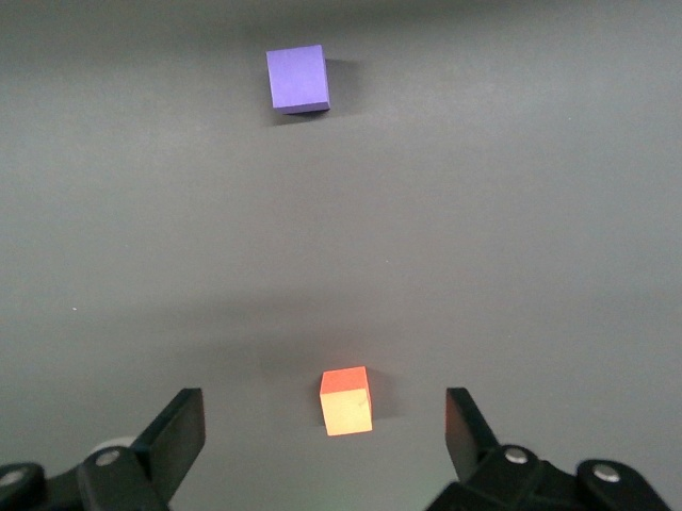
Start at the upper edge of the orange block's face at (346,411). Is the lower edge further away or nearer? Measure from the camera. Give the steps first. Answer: Normal (right, down, forward): (-0.01, 0.18, -0.98)
Result: Further away
